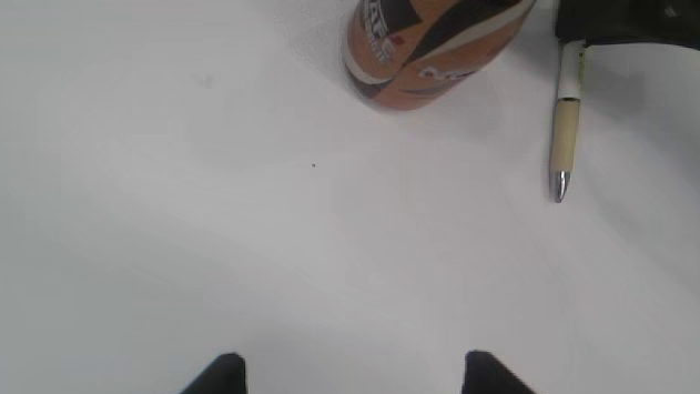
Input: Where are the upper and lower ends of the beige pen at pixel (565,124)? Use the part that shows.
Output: (574,41) and (558,202)
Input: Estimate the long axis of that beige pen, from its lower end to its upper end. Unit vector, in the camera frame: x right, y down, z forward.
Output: (0.10, -0.99, 0.11)
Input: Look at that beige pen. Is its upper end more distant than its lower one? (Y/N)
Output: Y
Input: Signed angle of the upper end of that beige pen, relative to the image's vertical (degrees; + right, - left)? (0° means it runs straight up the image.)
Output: 6
